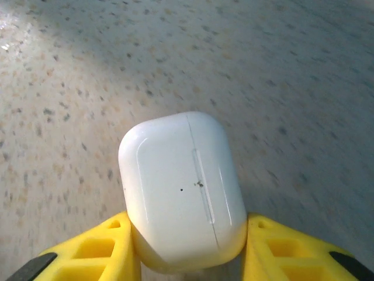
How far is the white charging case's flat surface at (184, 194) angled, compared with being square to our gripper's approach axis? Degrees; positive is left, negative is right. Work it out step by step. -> Normal (right, down, forward): [-0.04, -0.18, -0.98]
Fingers: [0.01, -0.43, 0.90]
Result: 1
